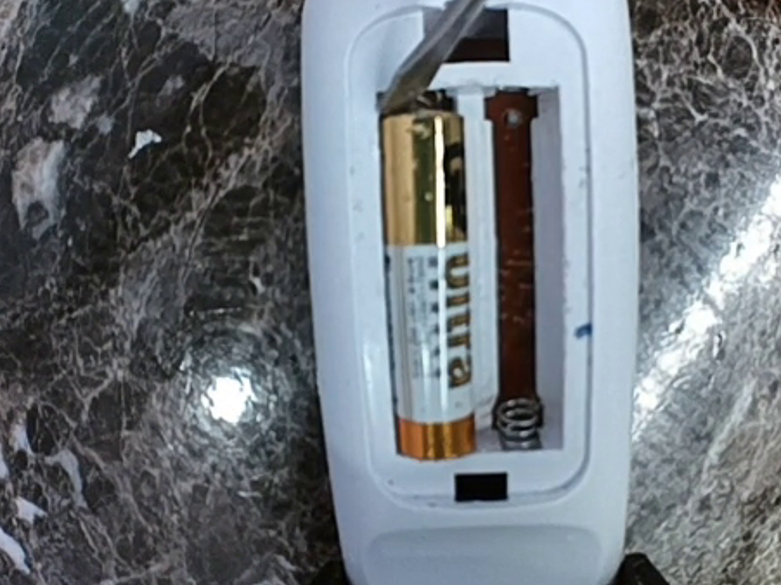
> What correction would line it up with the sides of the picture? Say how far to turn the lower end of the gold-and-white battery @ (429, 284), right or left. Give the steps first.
Ends: lower (438, 459); upper (421, 109)
Result: turn it 3° left
